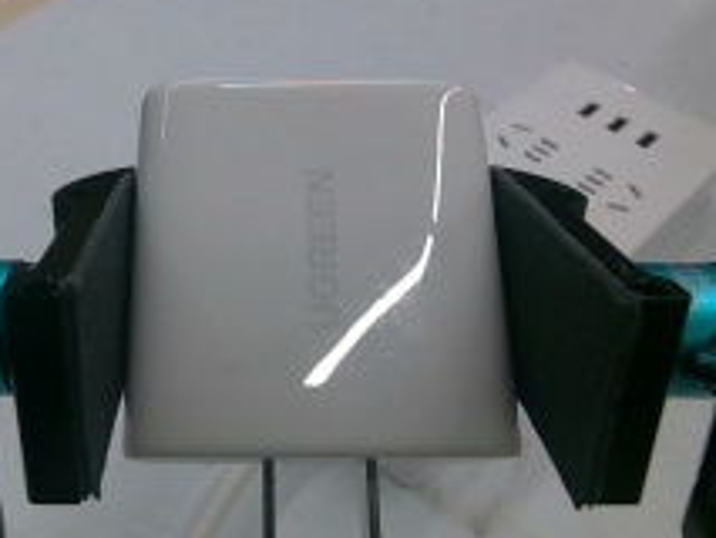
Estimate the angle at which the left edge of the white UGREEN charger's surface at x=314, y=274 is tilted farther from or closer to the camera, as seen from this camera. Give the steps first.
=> Normal (right, down, forward): [0.12, -0.23, -0.97]
Result: closer by 4 deg
